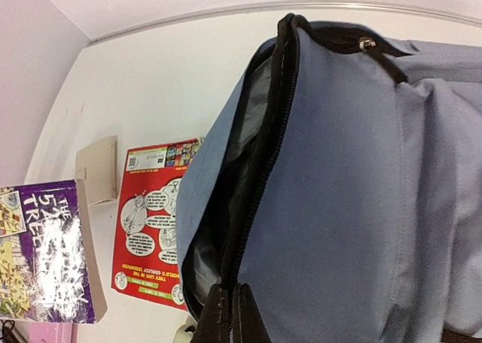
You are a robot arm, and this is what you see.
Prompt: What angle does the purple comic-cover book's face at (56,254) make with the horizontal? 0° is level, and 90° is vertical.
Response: 32°.

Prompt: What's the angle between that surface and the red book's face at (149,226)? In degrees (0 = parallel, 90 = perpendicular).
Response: 35°.

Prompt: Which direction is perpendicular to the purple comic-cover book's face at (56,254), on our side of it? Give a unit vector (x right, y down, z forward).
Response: x=0.24, y=-0.20, z=-0.95

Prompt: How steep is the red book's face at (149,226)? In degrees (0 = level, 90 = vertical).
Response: 3°.

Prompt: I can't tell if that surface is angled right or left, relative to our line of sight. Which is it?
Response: Left.

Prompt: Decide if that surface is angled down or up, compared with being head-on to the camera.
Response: Up.

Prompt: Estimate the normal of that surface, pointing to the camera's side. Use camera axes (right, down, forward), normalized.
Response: x=-0.35, y=-0.30, z=-0.89

